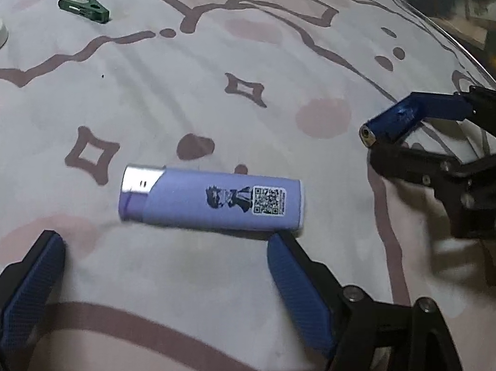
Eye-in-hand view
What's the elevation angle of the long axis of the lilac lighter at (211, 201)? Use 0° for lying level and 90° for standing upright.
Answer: 2°
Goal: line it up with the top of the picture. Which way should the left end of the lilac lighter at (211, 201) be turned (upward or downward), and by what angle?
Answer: Turn it 5° down
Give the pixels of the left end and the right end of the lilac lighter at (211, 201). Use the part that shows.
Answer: (119, 191) and (303, 208)
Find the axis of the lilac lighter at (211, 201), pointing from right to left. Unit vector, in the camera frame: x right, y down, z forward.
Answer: x=-0.98, y=-0.09, z=-0.17
